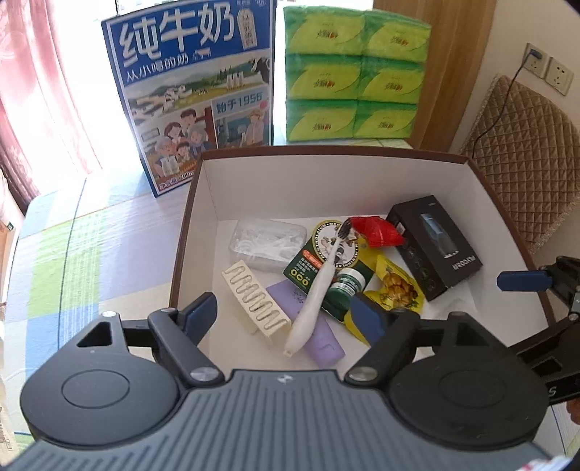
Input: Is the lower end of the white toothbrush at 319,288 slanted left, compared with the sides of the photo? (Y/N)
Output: Y
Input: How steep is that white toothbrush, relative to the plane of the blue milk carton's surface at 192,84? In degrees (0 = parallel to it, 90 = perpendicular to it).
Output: 31 deg
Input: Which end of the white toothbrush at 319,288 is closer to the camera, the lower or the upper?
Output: The lower end
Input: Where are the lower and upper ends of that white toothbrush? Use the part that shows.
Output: 289,356 and 346,218
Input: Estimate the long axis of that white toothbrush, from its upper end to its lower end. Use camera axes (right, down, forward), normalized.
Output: [-0.37, 0.62, -0.69]
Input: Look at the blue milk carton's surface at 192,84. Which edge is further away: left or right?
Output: The right edge
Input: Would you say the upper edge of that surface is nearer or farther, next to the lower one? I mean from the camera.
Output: Nearer
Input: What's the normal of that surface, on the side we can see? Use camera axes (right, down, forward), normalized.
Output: [0.58, 0.67, -0.46]
